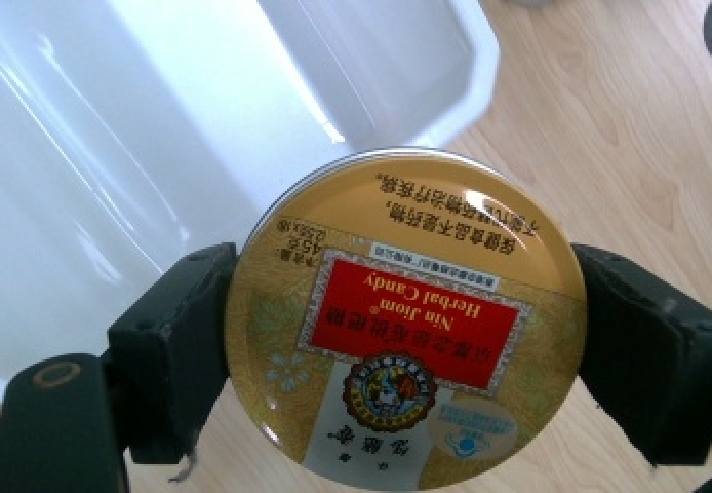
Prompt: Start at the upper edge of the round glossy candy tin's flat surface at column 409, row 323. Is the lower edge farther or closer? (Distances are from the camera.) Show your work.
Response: Normal (right, down, forward): x=0.00, y=0.22, z=-0.98
Result: Farther

